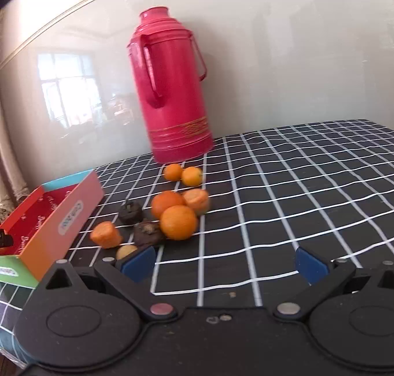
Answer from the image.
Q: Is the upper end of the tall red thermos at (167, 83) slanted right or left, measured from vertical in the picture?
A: left
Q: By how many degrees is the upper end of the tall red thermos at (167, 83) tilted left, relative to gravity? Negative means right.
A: -2
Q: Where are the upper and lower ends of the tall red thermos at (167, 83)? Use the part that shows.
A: (155, 6) and (183, 161)
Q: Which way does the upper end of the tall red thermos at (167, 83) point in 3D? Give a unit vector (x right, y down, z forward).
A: x=-0.19, y=-0.86, z=-0.47
